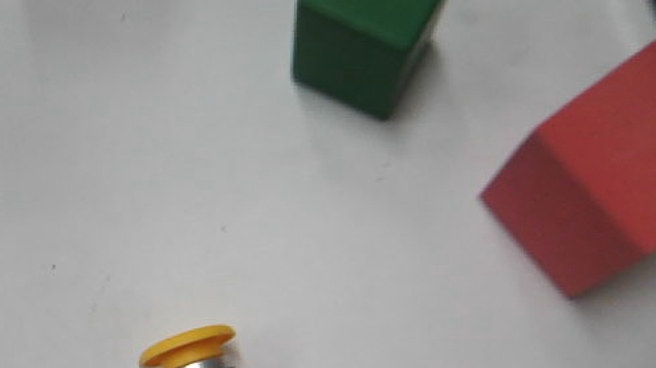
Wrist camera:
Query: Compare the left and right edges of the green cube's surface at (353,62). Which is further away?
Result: the left edge
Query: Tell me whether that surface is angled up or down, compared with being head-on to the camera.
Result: down
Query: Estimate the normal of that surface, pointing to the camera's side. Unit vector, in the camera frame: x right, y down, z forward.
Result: x=-0.37, y=0.81, z=-0.46
